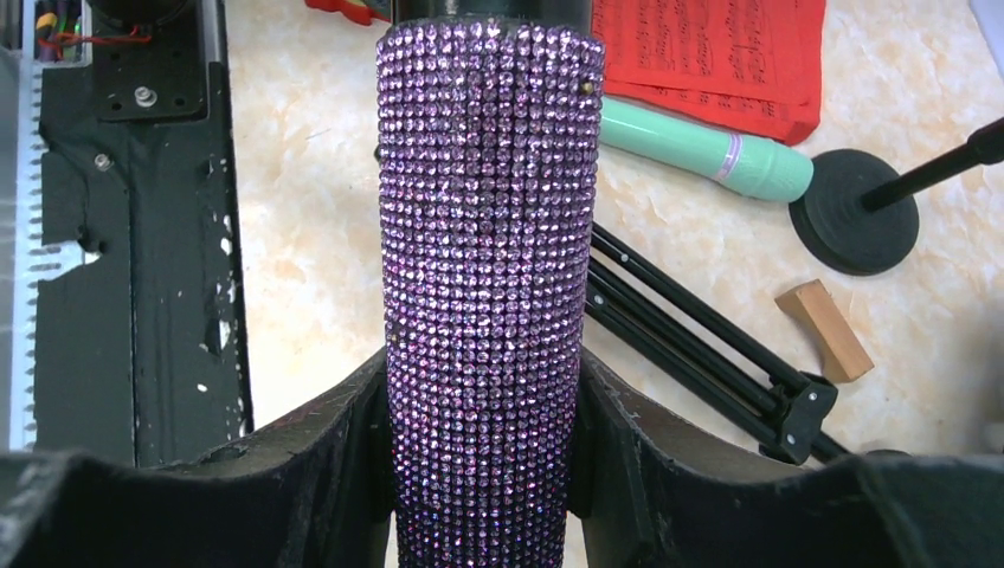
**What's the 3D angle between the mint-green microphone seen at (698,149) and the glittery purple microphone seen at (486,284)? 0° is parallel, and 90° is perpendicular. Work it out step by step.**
Ends: left (597,116); right (807,186)
Axis, right to left (right, down, forward): (-0.94, -0.33, 0.05)
Other ends: upper (484,0); lower (487,567)
Other axis, lower to upper: (0.00, -0.97, -0.23)
Result: 72°

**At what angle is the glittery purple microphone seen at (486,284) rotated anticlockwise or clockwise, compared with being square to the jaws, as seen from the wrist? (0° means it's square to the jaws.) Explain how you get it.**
Ends: upper (484,0); lower (487,567)
Axis, lower to upper (right, down, forward): (0.00, -0.97, -0.23)
Fingers: (0.00, -0.76, 0.65)
Result: 0°

